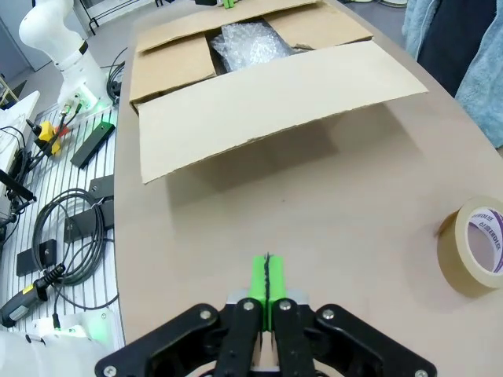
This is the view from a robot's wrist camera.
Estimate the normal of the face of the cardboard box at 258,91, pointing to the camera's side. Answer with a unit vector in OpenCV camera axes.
[-0.15, -0.48, -0.86]

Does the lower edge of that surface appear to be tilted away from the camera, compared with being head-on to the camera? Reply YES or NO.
NO

